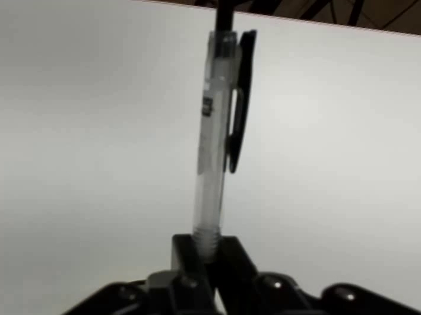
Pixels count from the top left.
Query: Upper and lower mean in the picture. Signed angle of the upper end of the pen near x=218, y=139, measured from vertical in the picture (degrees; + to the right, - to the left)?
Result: 8
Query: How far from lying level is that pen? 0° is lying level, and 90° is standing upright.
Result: 27°
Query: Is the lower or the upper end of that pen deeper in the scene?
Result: lower
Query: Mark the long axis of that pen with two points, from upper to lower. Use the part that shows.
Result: x=237, y=1 and x=201, y=261
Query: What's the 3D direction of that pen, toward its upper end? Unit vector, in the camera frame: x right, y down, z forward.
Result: (0.11, -0.97, -0.20)
